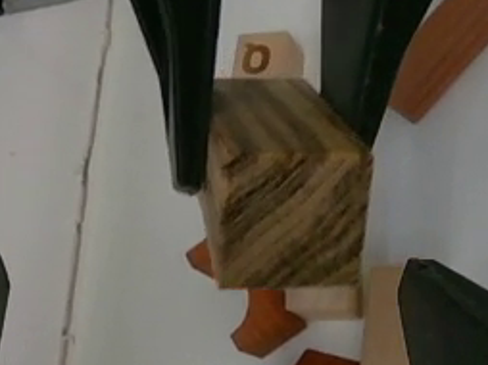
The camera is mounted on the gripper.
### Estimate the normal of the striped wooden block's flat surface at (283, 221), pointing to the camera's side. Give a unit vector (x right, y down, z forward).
[0.14, 0.37, -0.92]

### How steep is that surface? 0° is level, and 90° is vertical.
51 degrees

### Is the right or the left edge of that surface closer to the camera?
left

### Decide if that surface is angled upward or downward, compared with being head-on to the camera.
down

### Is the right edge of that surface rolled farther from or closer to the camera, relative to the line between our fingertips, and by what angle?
farther by 5 degrees

